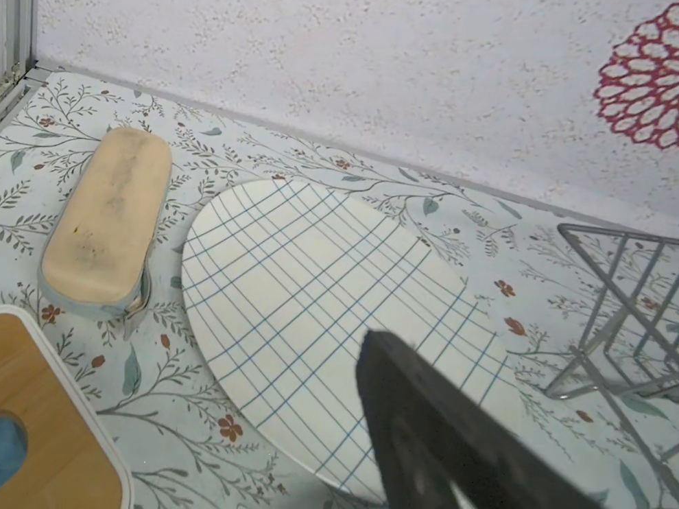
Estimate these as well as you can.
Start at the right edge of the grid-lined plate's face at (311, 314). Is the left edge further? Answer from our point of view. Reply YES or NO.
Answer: NO
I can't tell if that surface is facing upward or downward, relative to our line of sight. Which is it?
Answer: Up.
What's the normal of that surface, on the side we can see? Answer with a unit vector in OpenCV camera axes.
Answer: x=0.39, y=-0.65, z=-0.65
